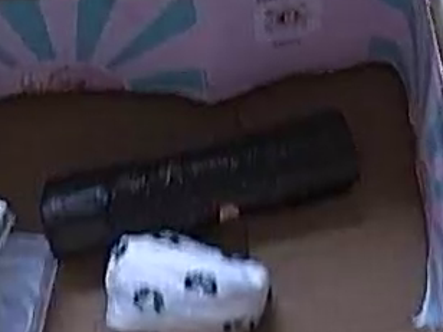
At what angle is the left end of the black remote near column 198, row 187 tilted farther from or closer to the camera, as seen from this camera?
2 degrees farther
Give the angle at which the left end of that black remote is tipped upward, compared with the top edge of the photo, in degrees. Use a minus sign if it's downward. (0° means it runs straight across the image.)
-12
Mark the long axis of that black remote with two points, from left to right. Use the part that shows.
column 39, row 222 and column 358, row 152
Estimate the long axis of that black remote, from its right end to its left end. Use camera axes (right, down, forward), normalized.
[-0.98, 0.21, 0.01]
